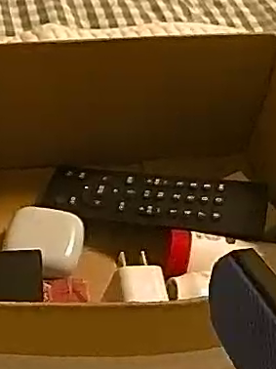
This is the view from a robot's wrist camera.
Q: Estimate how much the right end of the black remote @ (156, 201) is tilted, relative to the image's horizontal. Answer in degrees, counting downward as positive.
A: 7
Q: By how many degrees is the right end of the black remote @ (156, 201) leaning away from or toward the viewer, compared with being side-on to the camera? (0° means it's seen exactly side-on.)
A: 10 degrees toward
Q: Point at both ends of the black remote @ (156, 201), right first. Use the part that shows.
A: (269, 213) and (42, 186)
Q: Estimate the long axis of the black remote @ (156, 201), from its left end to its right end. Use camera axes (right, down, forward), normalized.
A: [0.97, 0.12, -0.21]
